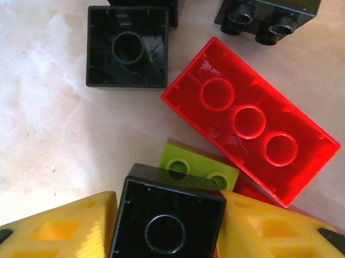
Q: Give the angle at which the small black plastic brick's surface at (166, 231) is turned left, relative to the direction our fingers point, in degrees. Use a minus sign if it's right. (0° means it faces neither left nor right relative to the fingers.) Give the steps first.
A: Normal (right, down, forward): [0.06, 0.08, -0.99]
Fingers: [-0.04, -0.50, 0.87]
Result: -1
